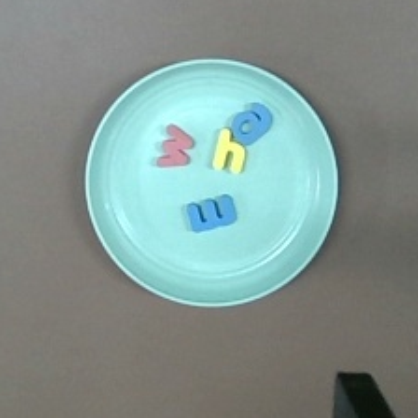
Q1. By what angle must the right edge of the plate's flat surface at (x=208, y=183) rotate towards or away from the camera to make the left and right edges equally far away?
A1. Turn it 1 deg away from the camera.

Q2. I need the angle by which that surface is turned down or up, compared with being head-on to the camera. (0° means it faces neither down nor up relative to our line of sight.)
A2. 10 deg down.

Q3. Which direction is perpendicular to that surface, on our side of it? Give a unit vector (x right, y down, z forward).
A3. (-0.01, 0.21, -0.98)

